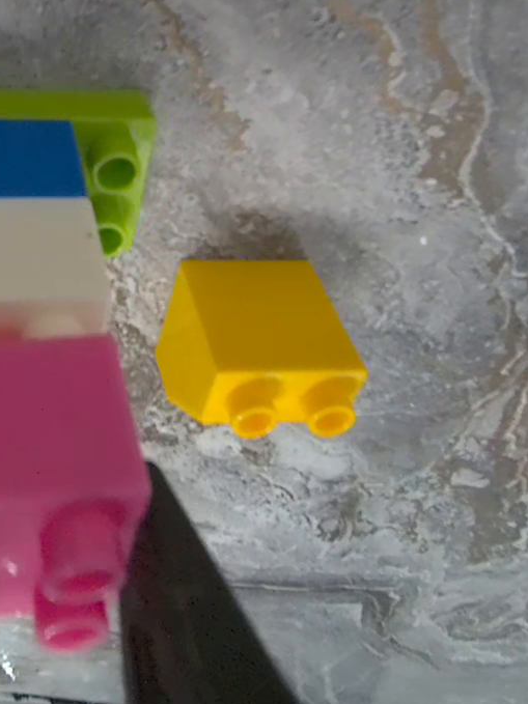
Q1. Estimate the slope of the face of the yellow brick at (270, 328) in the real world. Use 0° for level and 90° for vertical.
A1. 90°

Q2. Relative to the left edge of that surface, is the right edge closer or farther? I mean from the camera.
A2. Farther

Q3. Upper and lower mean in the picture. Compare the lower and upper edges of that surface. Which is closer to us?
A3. Lower

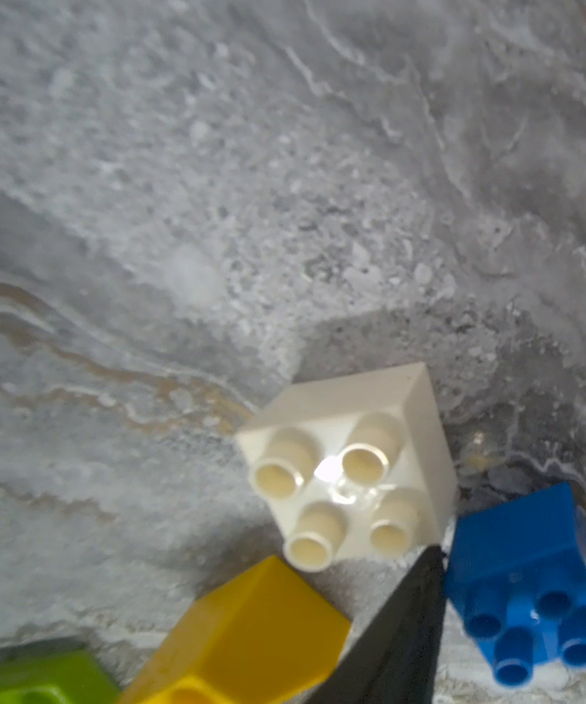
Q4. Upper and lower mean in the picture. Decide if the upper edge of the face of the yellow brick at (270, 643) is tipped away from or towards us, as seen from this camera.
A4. Away

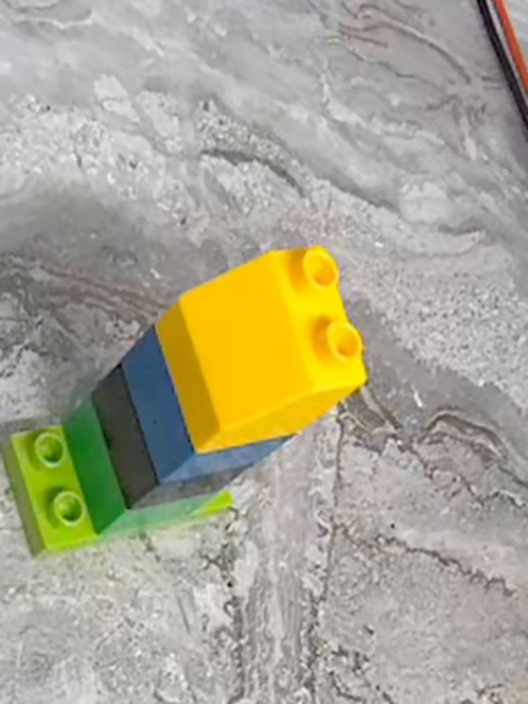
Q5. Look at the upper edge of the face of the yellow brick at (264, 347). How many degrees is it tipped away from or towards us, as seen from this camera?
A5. Away by 9°

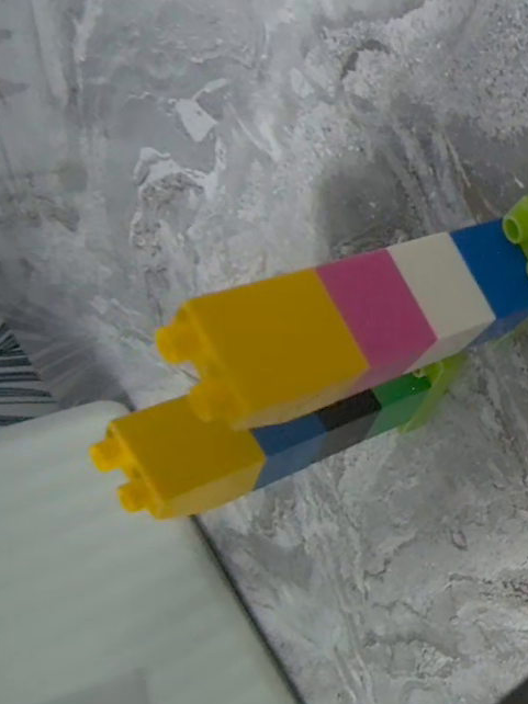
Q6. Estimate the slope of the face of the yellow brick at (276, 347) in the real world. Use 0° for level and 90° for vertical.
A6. 88°

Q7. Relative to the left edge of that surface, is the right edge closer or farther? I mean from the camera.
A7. Farther

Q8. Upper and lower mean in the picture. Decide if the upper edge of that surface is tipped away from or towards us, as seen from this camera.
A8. Away

